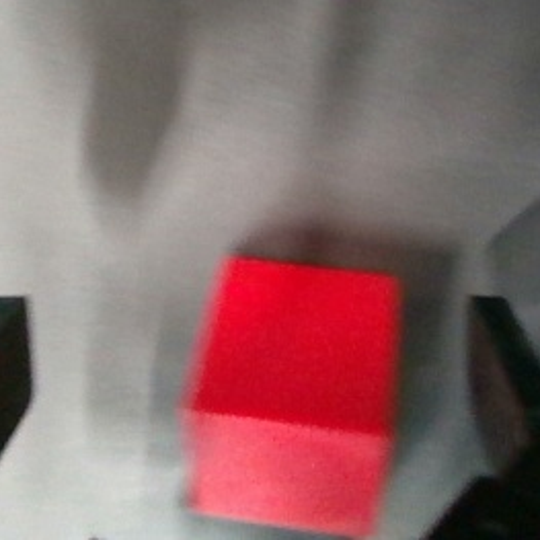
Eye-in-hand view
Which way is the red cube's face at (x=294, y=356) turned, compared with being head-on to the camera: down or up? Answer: Up.
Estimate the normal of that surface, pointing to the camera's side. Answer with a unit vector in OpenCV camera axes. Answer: (-0.02, -0.65, -0.76)
